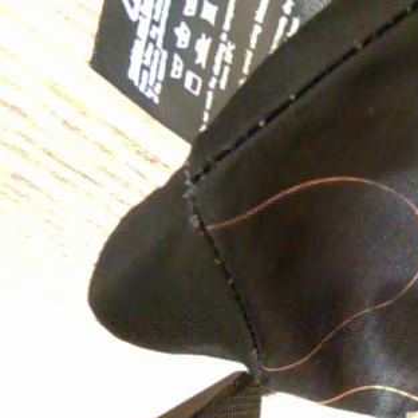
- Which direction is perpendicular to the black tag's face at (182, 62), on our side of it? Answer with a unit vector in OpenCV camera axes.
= x=-0.44, y=0.35, z=-0.82
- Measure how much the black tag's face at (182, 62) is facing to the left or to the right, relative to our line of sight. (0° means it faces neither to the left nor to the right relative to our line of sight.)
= Left by 29°
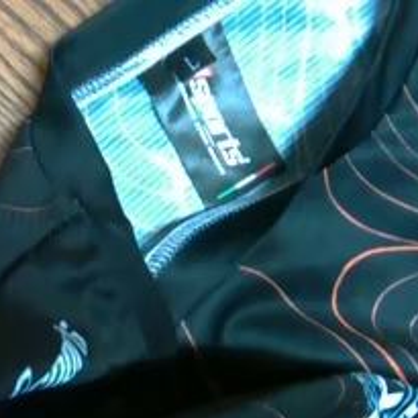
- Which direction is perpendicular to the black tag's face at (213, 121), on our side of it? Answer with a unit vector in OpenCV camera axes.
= x=0.38, y=-0.07, z=-0.92
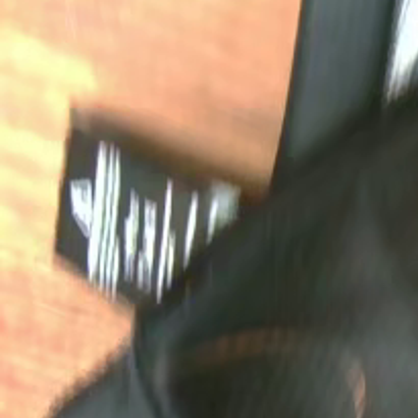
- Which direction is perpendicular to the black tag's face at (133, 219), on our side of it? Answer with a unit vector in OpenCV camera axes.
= x=-0.44, y=0.09, z=-0.89
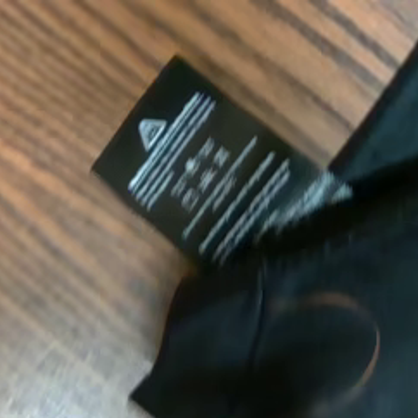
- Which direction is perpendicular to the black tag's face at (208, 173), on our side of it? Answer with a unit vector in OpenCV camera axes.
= x=-0.08, y=0.06, z=-0.99
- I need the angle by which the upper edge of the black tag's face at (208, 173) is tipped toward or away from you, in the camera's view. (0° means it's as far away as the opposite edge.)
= 0°
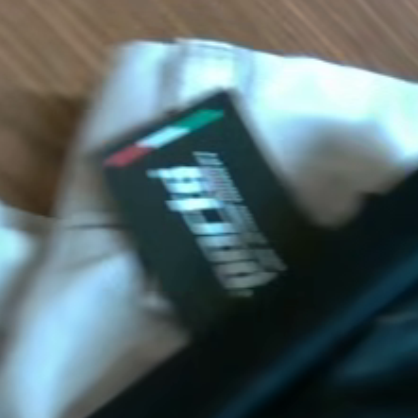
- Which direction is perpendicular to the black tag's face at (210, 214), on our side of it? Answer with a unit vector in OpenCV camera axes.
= x=0.26, y=-0.40, z=-0.88
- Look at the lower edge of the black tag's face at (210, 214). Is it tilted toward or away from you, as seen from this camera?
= Toward
